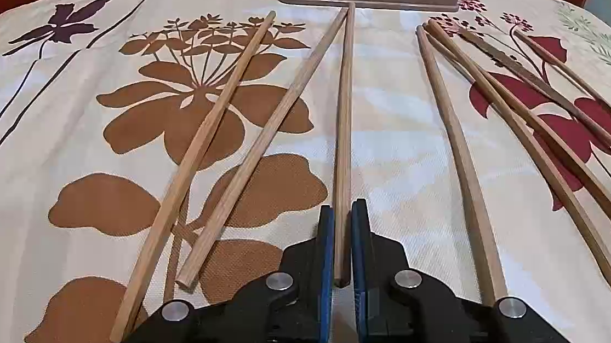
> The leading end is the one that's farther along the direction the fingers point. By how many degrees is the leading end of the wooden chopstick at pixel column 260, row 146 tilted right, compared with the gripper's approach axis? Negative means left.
16
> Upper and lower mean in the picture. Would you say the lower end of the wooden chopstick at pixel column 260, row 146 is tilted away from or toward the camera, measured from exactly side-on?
toward the camera
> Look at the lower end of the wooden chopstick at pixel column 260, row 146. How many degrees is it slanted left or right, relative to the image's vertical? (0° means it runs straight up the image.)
31 degrees left
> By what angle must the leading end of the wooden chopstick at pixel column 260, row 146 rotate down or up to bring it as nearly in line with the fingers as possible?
turn it 26 degrees down
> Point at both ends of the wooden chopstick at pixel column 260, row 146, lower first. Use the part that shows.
column 182, row 286 and column 347, row 9
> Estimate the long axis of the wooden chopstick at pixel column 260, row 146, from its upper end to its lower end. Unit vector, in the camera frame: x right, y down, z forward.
(-0.31, 0.72, -0.62)
